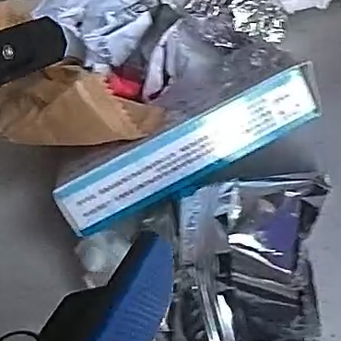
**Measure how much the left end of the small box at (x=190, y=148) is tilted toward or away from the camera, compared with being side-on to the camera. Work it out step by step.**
Ends: left (x=60, y=211); right (x=320, y=86)
Axis, right to left (right, down, forward): x=-0.90, y=0.43, z=0.11
Result: 4 deg away.

